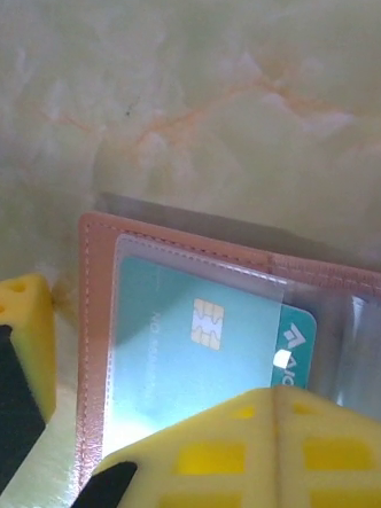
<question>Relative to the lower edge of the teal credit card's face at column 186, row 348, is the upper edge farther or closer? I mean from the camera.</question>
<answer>Closer.</answer>
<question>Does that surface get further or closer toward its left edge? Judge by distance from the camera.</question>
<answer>Further.</answer>
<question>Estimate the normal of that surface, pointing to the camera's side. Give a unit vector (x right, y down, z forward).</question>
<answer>[-0.61, 0.16, -0.78]</answer>
